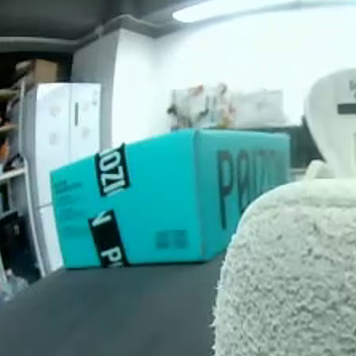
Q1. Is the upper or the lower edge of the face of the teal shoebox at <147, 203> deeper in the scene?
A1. the lower edge

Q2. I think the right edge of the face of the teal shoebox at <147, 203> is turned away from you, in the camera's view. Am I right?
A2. no

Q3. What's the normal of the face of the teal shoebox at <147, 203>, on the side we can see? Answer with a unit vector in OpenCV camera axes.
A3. [-0.52, 0.11, -0.85]

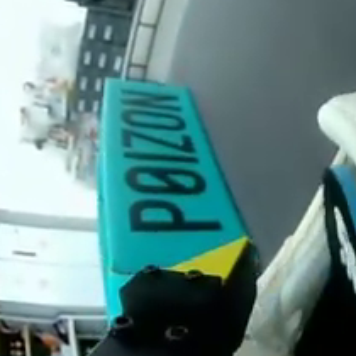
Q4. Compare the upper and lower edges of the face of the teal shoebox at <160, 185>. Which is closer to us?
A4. the lower edge

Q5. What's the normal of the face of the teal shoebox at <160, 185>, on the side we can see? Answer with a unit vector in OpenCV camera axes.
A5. [0.17, -0.75, -0.63]

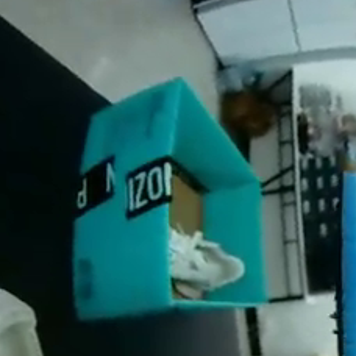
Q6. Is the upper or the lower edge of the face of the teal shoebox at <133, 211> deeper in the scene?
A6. the upper edge

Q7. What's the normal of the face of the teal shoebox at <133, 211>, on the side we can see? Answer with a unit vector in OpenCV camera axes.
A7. [-0.51, -0.34, -0.79]

